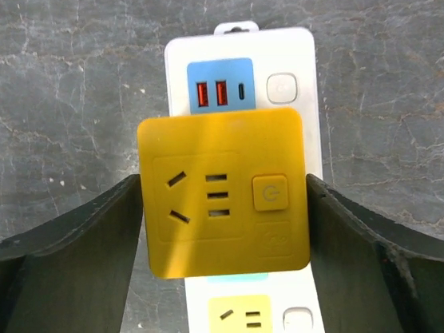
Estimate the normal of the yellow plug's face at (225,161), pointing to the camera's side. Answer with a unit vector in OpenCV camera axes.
[-0.06, 0.10, -0.99]
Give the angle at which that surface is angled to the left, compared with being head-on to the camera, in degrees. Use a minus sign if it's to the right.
3
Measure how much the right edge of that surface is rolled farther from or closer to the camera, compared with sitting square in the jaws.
Closer by 3°
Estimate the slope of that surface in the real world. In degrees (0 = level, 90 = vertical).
2°
